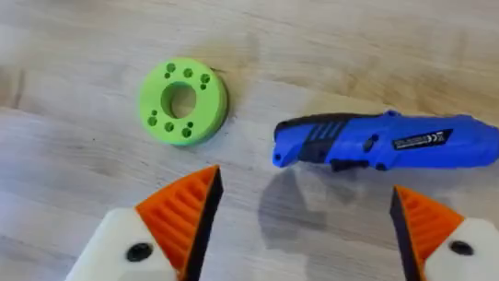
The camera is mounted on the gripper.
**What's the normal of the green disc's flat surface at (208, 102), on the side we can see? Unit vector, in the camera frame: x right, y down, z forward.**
[-0.25, -0.12, -0.96]

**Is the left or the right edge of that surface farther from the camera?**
the left edge

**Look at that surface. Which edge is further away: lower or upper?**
the upper edge

